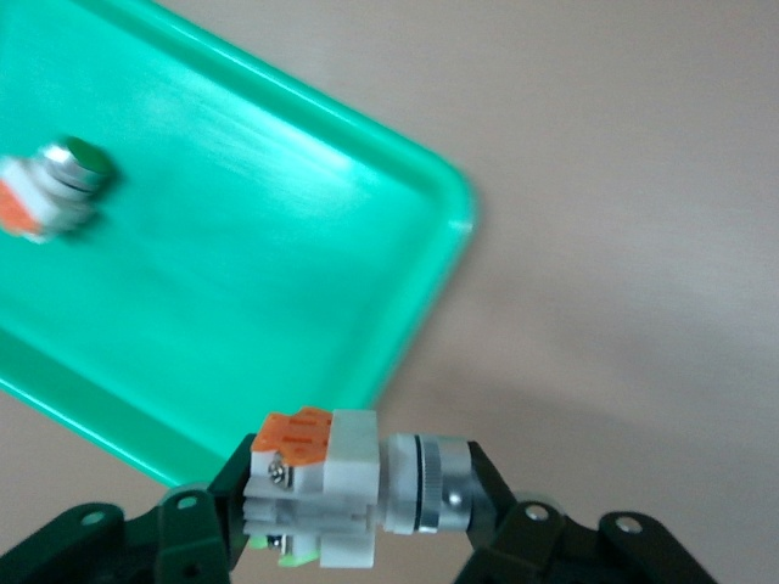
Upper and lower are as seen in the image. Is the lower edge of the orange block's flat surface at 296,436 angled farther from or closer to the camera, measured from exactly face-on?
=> Closer to the camera
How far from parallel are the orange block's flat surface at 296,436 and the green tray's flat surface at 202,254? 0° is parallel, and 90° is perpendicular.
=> 88 degrees
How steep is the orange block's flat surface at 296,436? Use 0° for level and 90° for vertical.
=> 88 degrees
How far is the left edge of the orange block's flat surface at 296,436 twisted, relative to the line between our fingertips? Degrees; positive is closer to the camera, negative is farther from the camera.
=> 3
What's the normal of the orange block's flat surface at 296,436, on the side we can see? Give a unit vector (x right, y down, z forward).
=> x=0.04, y=-0.99, z=-0.16
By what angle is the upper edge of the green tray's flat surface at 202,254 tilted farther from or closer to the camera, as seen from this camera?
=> 9 degrees closer to the camera
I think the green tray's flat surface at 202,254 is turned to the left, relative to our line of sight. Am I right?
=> Yes
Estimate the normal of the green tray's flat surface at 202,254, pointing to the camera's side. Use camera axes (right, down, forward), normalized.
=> x=-0.16, y=0.20, z=-0.97
